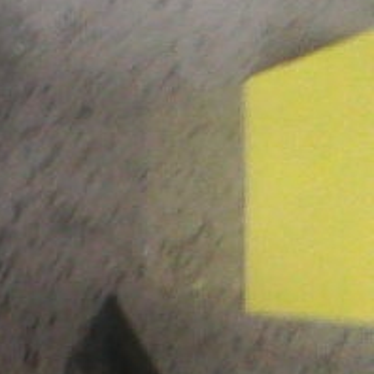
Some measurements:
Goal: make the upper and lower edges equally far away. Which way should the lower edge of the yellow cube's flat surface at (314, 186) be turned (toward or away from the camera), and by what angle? Turn it away from the camera by 4 degrees.
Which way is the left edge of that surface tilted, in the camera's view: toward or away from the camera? Away from the camera.
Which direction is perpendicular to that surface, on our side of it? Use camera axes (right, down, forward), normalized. [-0.91, -0.04, -0.42]
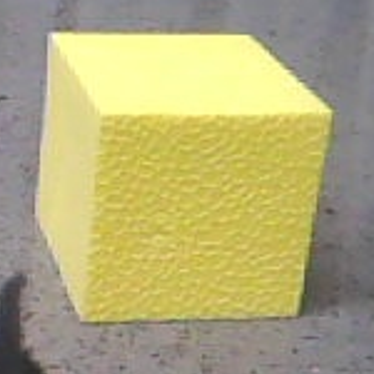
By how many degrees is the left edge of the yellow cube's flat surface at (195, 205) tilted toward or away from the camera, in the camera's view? Toward the camera by 19 degrees.
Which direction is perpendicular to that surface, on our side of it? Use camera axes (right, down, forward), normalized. [0.28, 0.44, -0.85]
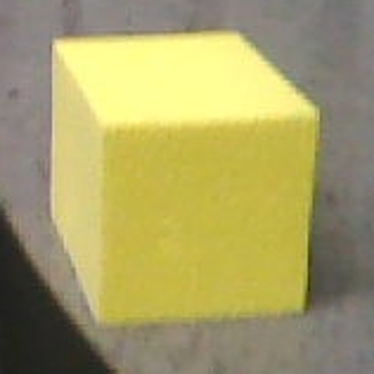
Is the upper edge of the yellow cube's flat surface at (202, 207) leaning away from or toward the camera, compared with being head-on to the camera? Toward the camera.
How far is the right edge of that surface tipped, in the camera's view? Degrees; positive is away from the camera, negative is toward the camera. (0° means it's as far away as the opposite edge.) 19
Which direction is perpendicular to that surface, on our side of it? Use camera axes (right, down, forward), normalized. [0.28, 0.45, -0.84]
